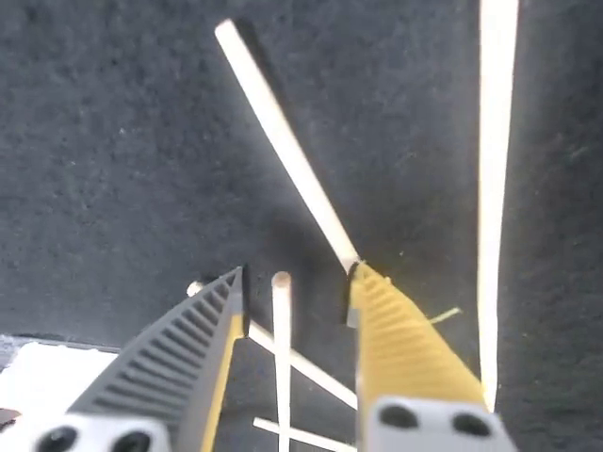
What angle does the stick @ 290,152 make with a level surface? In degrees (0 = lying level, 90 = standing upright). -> 0°
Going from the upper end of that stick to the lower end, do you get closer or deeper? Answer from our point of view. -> deeper
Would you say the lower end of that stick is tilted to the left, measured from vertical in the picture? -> nope
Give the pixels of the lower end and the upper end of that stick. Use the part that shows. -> 353,269 and 220,23
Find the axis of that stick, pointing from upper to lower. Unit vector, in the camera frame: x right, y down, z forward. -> [0.42, 0.70, 0.58]
